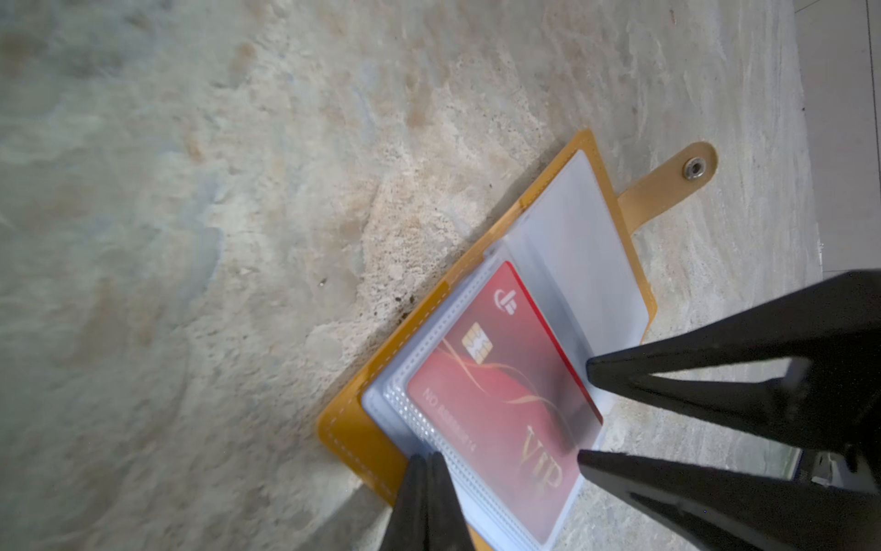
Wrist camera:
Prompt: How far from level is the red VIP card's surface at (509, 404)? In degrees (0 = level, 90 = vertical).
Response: 2 degrees

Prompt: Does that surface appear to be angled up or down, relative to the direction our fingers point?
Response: up

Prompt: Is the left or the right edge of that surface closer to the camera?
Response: the left edge

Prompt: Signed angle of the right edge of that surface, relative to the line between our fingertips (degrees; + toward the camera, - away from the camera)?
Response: -29

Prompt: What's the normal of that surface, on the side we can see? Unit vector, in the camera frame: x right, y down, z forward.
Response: [0.54, -0.09, -0.84]

